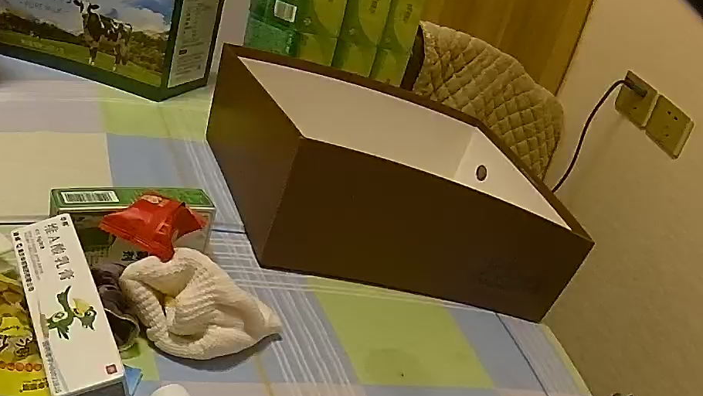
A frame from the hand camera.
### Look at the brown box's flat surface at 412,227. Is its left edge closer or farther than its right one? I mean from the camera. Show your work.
Normal (right, down, forward): x=0.32, y=0.55, z=-0.77
Result: closer

